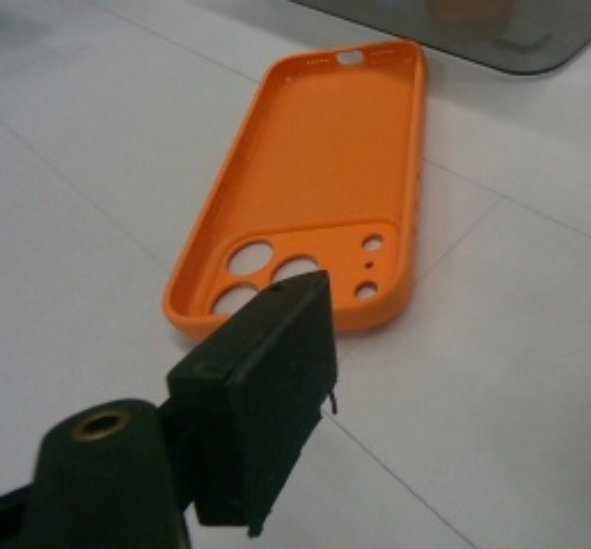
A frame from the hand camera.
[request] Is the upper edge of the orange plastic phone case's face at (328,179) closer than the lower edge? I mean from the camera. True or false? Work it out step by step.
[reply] Normal (right, down, forward): [-0.37, -0.60, -0.71]
Result: False.
